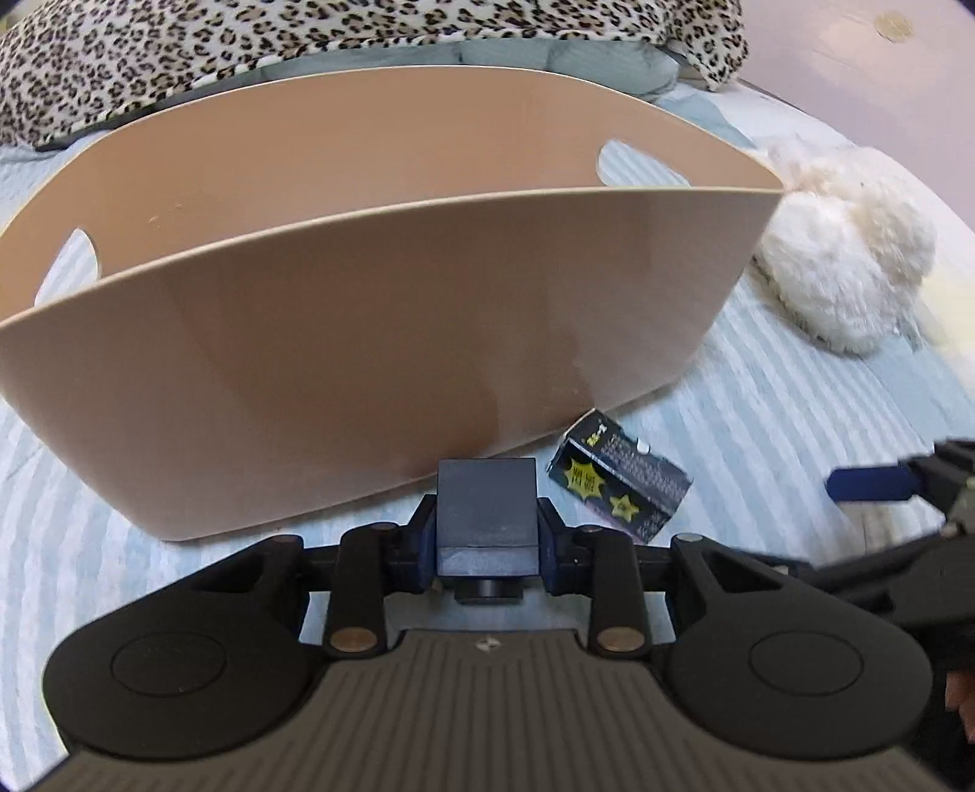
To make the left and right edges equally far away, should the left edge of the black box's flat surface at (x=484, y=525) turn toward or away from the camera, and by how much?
0 deg
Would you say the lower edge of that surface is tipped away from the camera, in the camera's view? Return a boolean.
false
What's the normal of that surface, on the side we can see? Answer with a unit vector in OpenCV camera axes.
(0.01, -0.53, -0.85)
